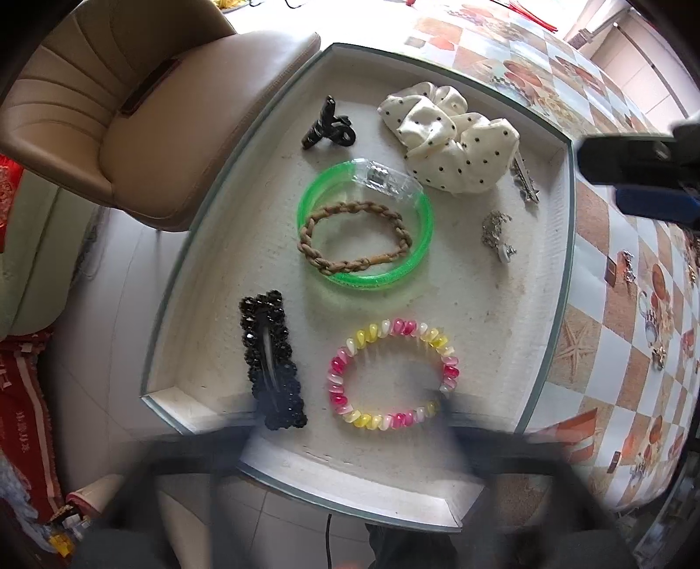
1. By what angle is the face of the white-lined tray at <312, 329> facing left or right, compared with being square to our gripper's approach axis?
1° left
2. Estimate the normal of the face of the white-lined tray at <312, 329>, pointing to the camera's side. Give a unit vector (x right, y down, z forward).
[-0.02, -0.14, -0.99]
